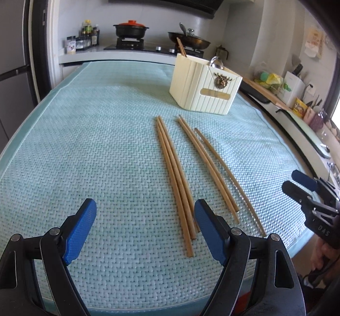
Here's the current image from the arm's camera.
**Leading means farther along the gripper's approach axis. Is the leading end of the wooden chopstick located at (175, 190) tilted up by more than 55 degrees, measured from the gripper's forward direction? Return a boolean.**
False

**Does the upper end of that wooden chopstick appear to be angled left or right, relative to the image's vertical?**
Left

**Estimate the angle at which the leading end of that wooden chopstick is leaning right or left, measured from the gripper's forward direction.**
Left by 7 degrees

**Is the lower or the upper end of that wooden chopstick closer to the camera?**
Lower

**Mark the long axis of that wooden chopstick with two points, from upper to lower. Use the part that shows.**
(156, 123) and (191, 256)

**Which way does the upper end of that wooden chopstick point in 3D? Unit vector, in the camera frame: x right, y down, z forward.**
(-0.22, -0.73, 0.65)

